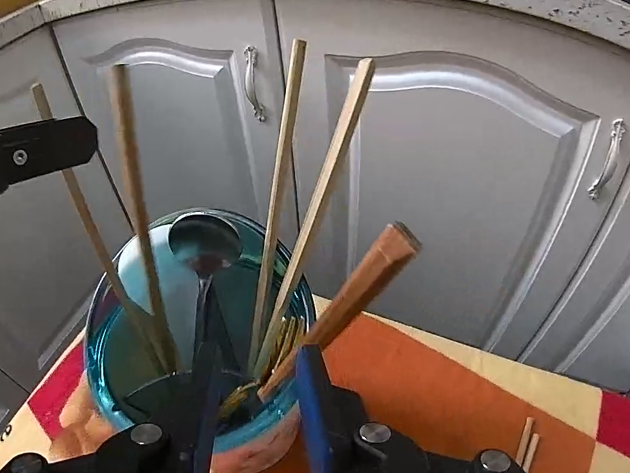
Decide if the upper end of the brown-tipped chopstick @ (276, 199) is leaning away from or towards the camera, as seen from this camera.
towards the camera
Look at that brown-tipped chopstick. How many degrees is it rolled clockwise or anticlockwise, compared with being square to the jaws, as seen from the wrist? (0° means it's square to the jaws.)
7° clockwise
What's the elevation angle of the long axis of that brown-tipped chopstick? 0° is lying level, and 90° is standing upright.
66°
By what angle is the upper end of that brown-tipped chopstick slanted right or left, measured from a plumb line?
17° right
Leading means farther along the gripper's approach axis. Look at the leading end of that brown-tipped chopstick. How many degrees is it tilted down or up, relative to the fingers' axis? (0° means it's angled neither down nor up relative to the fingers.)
75° down
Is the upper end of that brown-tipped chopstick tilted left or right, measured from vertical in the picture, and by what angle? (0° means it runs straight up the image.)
9° right
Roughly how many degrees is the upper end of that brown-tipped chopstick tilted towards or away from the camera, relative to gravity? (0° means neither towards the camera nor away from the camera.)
17° away from the camera
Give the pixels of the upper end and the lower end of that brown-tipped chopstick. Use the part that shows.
(300, 39) and (251, 360)
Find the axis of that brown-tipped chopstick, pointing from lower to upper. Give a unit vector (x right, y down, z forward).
x=0.19, y=-0.89, z=-0.42
